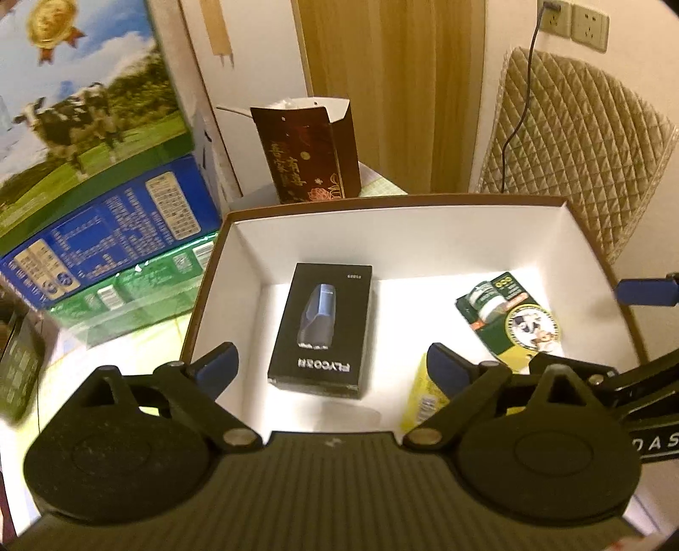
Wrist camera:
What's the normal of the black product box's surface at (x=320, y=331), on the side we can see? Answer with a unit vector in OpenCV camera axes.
[-0.09, -0.61, -0.79]
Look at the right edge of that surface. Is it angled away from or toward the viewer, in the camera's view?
toward
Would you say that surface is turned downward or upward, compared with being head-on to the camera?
up
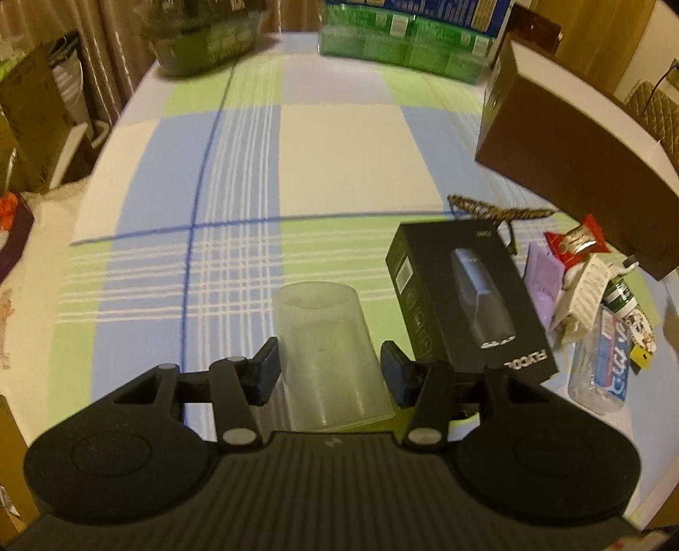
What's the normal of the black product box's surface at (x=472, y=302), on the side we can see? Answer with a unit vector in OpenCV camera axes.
[0.10, -0.52, -0.85]
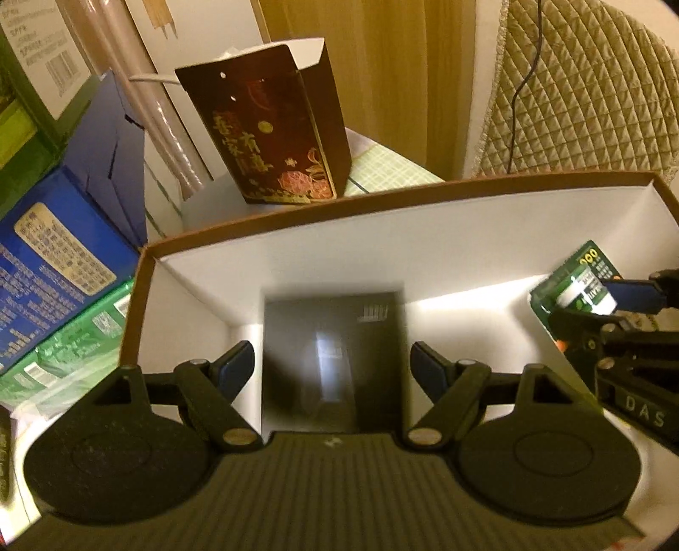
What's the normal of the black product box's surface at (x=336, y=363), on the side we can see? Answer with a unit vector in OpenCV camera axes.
[-0.13, -0.52, -0.85]
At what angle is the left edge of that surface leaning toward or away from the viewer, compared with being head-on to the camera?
away by 8 degrees
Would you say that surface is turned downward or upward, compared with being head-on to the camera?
up
